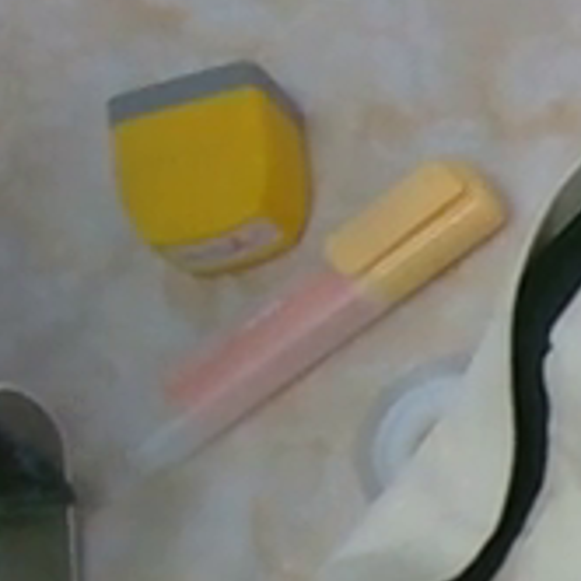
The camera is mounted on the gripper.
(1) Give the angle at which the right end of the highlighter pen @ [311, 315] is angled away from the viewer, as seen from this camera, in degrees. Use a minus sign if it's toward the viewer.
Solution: -10
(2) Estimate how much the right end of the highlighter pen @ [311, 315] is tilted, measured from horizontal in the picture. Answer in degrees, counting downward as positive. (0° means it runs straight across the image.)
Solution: -39
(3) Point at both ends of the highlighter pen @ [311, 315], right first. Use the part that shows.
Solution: [483, 178] and [128, 463]
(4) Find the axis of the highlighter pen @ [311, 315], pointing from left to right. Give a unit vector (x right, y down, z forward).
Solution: [0.72, -0.67, -0.17]
